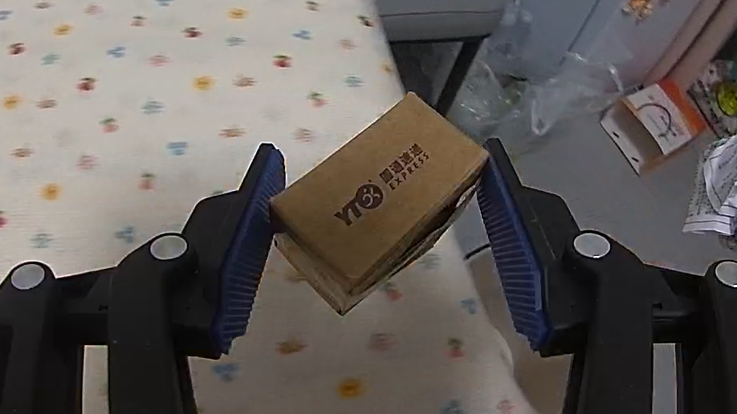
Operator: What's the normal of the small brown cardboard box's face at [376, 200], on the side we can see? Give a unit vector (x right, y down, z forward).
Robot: [0.07, -0.40, -0.91]
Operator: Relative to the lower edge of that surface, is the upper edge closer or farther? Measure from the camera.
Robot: farther
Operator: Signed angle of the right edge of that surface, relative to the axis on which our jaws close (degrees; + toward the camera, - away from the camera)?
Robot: -4
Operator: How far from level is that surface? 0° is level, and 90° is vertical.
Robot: 9 degrees
